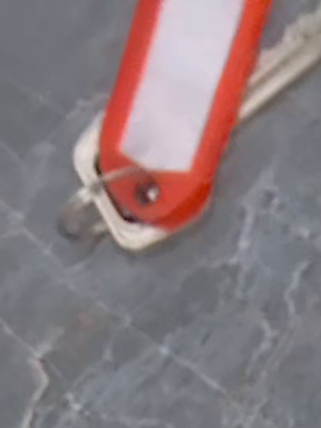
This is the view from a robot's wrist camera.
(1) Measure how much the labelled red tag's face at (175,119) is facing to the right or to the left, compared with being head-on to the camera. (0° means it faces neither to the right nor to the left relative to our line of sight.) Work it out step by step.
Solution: Normal (right, down, forward): [-0.18, -0.44, -0.88]
Result: 11 deg to the left
